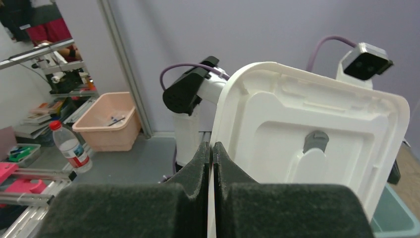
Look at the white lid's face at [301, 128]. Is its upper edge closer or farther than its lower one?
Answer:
closer
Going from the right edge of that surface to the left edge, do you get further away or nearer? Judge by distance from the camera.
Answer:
nearer
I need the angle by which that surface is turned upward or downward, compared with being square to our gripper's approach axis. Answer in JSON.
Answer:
{"direction": "up", "degrees": 34}
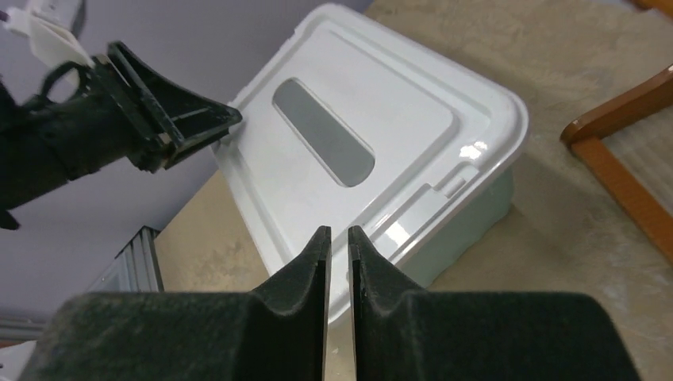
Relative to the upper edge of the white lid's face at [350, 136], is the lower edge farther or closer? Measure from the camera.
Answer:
closer
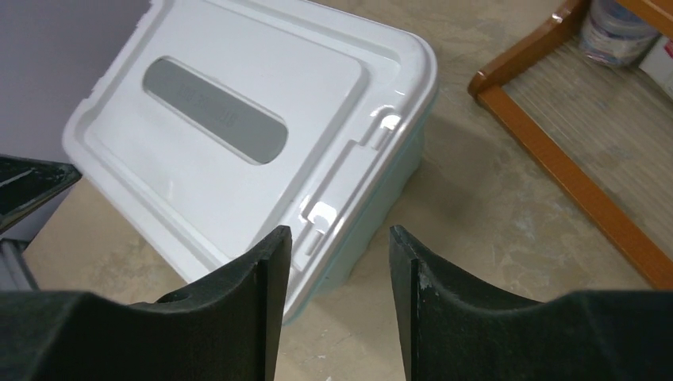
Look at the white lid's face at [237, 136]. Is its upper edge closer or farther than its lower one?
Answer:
farther
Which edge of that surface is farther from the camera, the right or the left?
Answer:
the left edge
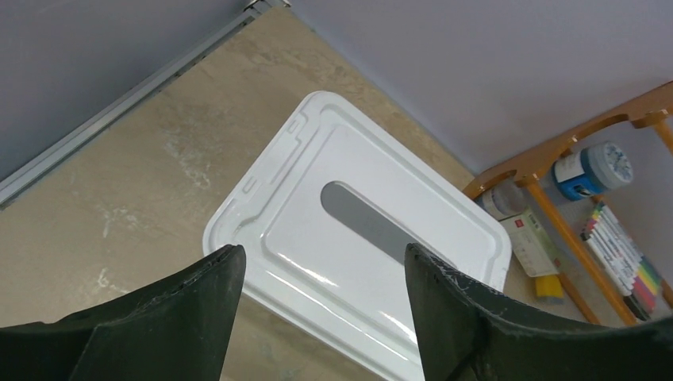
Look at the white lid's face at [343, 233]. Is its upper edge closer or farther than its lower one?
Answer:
farther
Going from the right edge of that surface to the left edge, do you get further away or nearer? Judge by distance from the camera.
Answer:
nearer
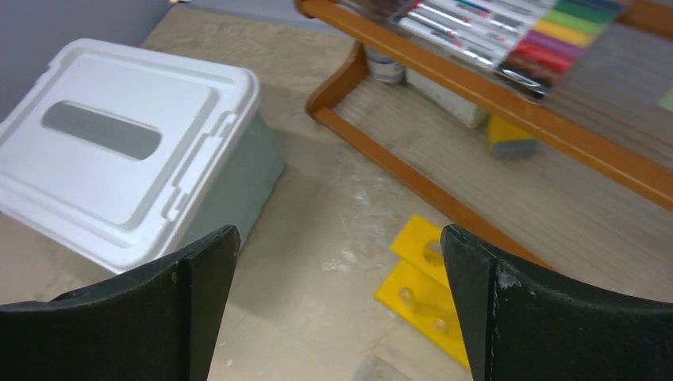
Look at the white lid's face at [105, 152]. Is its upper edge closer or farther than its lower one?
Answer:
farther
